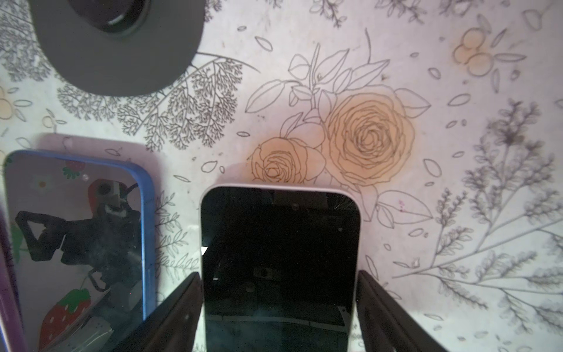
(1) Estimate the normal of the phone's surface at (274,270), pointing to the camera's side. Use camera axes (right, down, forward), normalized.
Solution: (-0.07, 0.21, -0.98)
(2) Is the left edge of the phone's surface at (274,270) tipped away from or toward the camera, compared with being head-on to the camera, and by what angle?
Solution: 7° away
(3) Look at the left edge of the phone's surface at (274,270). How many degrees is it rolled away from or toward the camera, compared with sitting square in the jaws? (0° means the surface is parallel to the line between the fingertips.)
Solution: 5° away
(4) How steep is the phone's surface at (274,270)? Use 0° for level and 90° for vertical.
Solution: 2°
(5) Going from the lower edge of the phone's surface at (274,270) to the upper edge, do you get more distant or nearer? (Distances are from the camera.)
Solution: nearer
